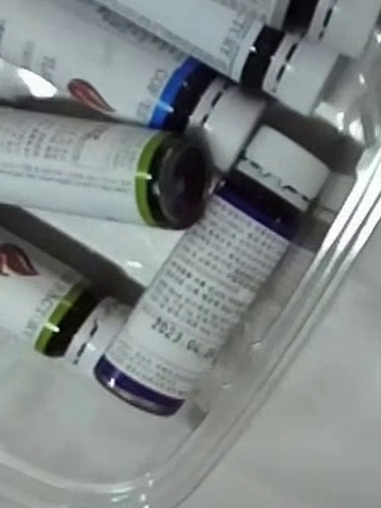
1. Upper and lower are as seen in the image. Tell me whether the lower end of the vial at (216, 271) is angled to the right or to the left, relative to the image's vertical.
Left.
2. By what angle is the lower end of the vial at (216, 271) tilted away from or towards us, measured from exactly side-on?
Away by 2 degrees.
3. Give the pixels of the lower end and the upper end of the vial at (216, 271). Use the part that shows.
(130, 404) and (299, 145)
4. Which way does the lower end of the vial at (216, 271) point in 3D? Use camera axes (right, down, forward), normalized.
x=-0.53, y=0.85, z=0.03
